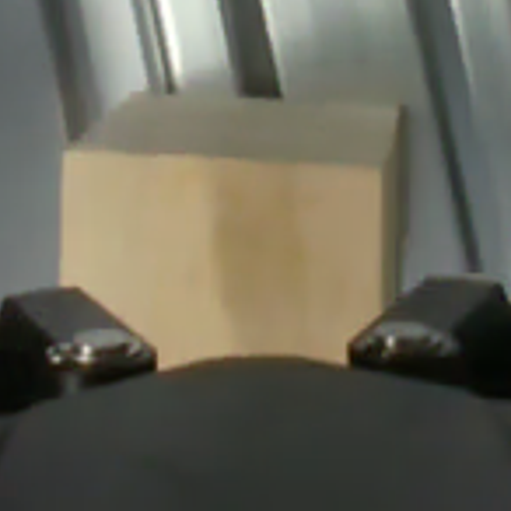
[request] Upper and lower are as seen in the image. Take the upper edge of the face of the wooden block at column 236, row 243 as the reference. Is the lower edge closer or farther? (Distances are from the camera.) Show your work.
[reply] Normal (right, down, forward): [-0.13, 0.22, -0.97]
Result: farther
